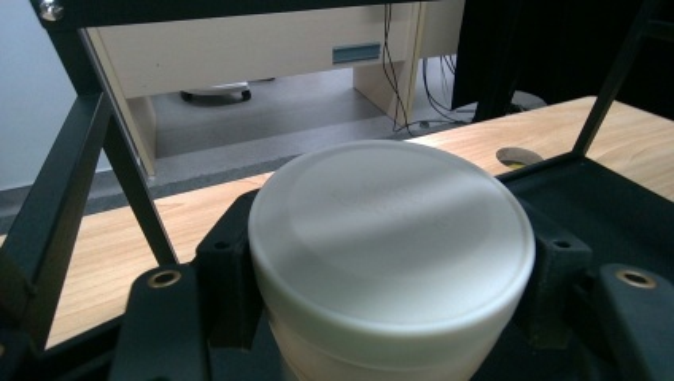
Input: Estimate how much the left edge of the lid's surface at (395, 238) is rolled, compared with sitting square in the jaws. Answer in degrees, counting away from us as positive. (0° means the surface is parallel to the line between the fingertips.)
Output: 0
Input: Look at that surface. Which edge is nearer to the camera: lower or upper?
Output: Lower
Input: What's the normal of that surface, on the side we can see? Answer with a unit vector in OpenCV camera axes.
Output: x=0.01, y=-0.74, z=-0.67
